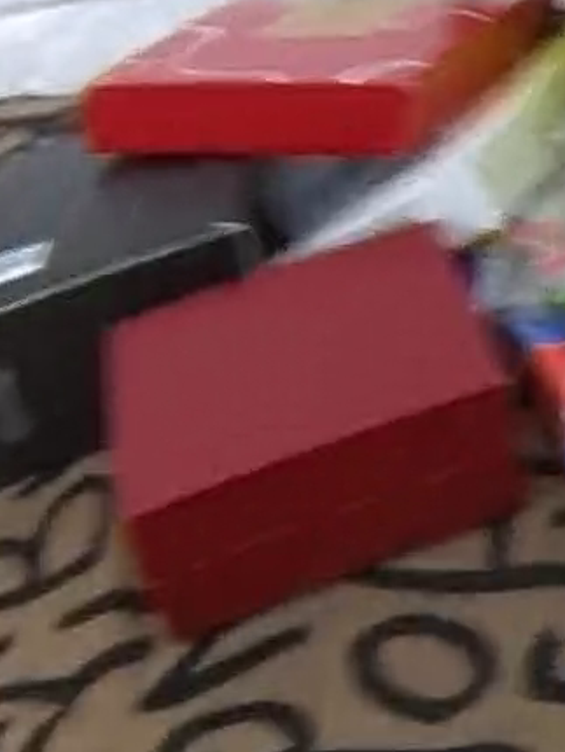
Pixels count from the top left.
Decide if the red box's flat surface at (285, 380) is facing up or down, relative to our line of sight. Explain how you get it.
Normal (right, down, forward): [-0.25, -0.79, -0.56]
Result: up
